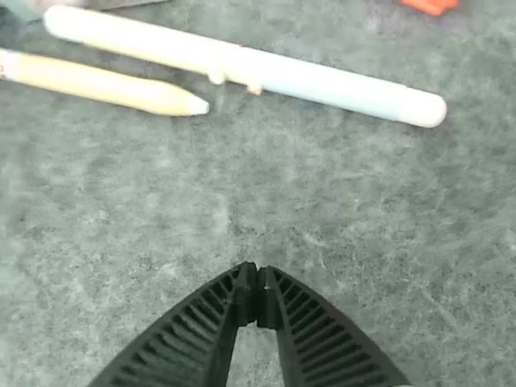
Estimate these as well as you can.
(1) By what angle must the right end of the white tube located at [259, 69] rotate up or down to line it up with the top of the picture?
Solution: turn it up by 14 degrees
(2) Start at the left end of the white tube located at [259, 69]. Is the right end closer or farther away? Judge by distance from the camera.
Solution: closer
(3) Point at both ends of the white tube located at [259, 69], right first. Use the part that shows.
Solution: [445, 116] and [44, 15]
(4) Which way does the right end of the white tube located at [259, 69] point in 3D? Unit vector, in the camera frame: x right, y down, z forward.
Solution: [0.95, 0.26, -0.17]
